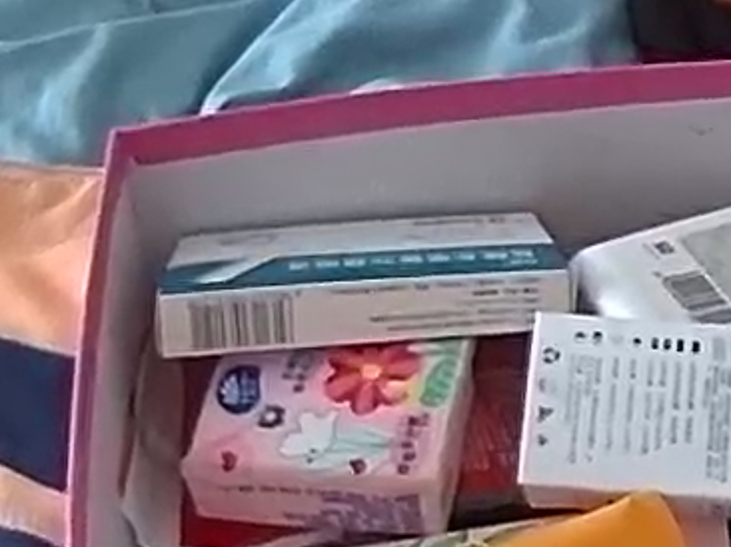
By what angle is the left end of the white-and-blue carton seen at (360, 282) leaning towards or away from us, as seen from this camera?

Towards us by 4°

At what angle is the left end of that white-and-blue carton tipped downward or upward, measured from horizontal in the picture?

Downward by 5°

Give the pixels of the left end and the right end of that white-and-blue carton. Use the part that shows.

(153, 303) and (570, 267)

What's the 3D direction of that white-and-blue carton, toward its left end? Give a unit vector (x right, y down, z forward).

x=-0.99, y=0.06, z=-0.08

